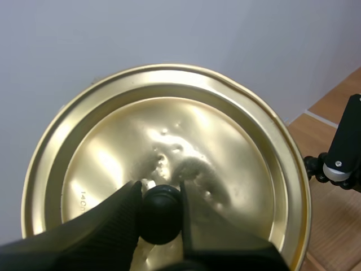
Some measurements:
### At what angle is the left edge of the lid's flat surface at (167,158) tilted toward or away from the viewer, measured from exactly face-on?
Away from the viewer by 6°.

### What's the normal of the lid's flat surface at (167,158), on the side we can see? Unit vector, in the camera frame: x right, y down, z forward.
[-0.05, -0.08, -1.00]

